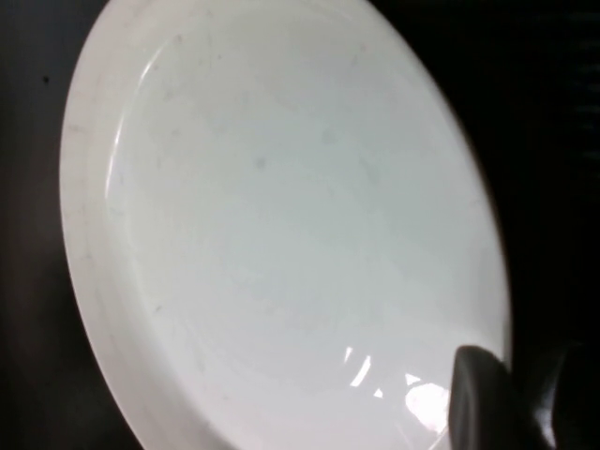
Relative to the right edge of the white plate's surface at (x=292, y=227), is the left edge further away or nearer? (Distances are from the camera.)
further away
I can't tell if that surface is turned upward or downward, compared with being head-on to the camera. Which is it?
downward
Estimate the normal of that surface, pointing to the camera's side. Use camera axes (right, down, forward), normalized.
(-0.64, 0.21, -0.74)
